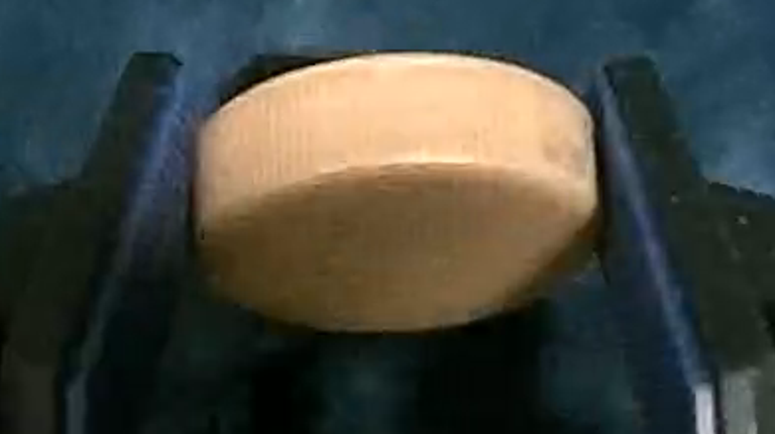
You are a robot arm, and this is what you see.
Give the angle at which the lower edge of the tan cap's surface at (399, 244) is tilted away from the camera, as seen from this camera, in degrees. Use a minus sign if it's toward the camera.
58
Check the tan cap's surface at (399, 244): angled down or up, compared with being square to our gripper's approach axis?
Down.
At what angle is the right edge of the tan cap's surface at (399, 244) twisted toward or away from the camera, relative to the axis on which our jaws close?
Away from the camera by 2°.
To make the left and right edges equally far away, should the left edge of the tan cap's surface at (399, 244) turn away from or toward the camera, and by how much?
Turn it away from the camera by 4°.
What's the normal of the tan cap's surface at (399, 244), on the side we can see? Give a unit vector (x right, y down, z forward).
x=0.03, y=0.83, z=-0.56
